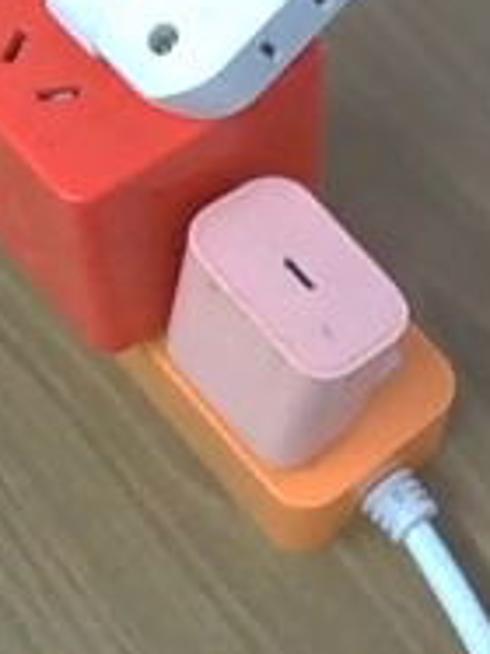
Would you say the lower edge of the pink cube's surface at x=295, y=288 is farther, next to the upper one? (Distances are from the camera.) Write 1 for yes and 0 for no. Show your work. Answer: Normal (right, down, forward): [0.08, -0.40, -0.91]
Result: 0
